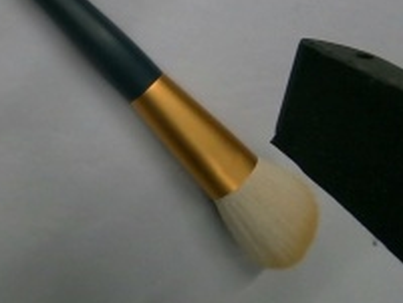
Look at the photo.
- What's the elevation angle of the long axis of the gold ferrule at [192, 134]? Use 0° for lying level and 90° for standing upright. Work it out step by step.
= Ends: upper [148, 88]; lower [241, 184]
Axis, lower to upper (right, down, forward): x=-0.66, y=-0.71, z=-0.23
Up: x=0.39, y=0.03, z=-0.92
Result: 3°
